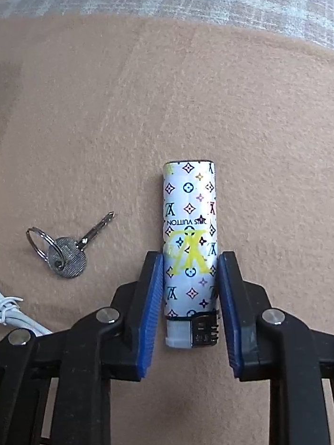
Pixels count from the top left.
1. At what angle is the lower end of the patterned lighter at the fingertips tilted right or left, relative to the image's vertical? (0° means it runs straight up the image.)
right by 2 degrees
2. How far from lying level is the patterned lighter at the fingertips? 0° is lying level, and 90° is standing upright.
0 degrees
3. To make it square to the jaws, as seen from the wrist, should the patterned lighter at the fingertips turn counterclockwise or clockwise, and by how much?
turn it clockwise by 3 degrees
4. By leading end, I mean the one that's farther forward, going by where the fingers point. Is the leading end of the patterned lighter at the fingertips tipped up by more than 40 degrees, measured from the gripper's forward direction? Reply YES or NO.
YES
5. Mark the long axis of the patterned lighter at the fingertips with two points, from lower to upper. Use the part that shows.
[193, 347] and [186, 160]
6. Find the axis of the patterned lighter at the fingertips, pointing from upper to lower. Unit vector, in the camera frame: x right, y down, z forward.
(0.02, 0.99, -0.13)
